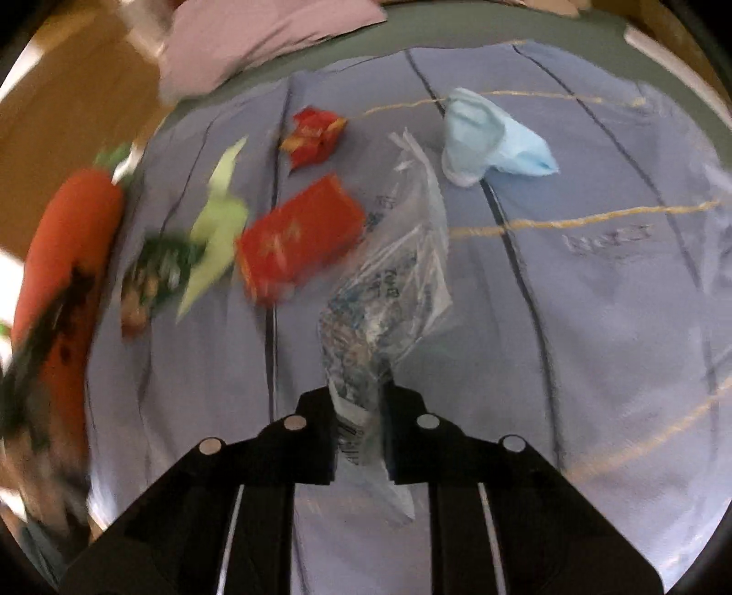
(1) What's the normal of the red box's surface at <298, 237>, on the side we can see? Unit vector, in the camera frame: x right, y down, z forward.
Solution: (-0.24, -0.29, -0.93)
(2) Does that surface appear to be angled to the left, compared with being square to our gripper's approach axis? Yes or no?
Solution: Yes
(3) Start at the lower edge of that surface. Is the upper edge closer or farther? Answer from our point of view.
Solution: Farther
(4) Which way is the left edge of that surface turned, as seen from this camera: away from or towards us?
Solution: Away
